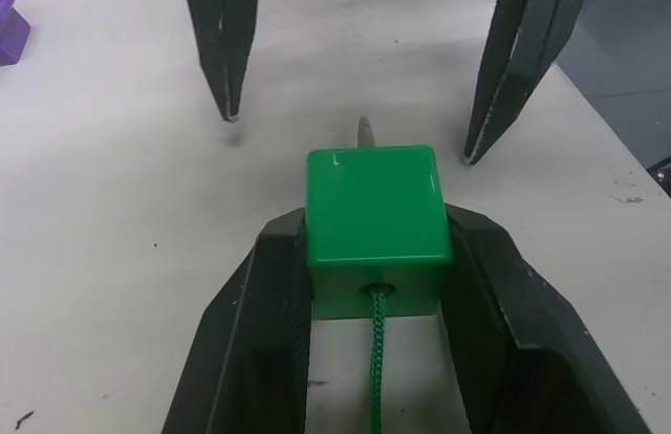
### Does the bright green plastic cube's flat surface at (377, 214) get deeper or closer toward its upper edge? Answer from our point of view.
Deeper

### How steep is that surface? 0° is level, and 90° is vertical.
5°

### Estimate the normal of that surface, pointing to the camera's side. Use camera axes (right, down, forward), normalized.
[-0.06, -0.49, -0.87]

